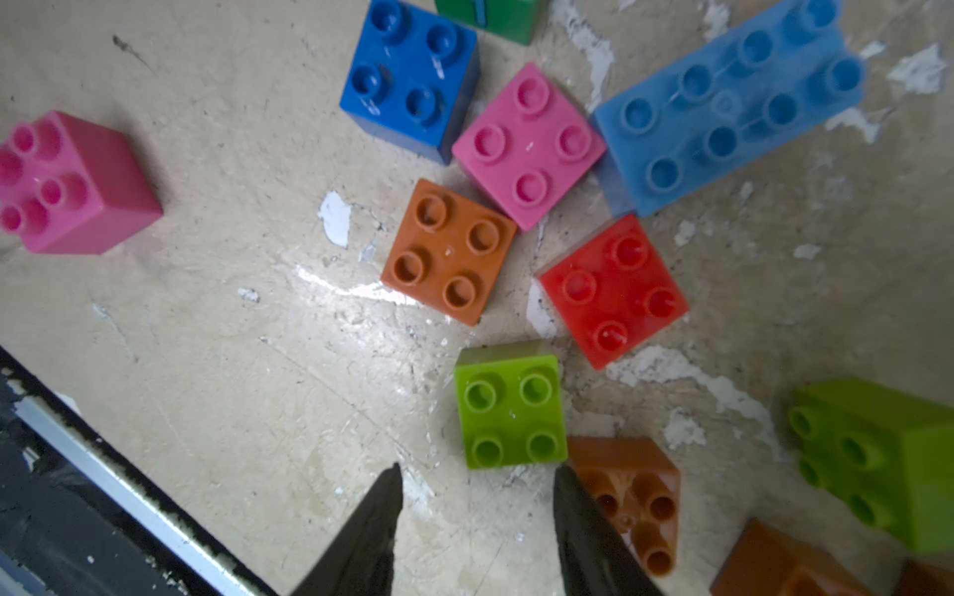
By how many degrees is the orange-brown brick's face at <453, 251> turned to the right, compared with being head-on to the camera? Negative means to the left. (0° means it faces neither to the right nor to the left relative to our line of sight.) -5
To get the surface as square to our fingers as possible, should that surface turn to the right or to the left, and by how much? turn it right by 1°
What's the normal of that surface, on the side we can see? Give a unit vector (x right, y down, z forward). (-0.01, 0.09, -1.00)
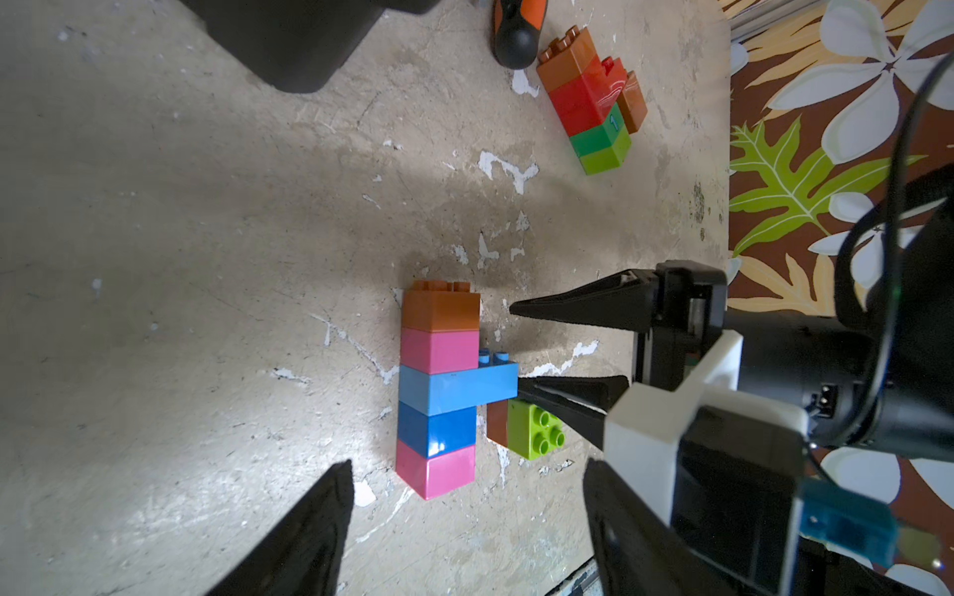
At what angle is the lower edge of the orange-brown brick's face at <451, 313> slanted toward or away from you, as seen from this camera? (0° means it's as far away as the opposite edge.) away by 4°
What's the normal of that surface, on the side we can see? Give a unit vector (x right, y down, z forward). (0.61, 0.02, -0.80)
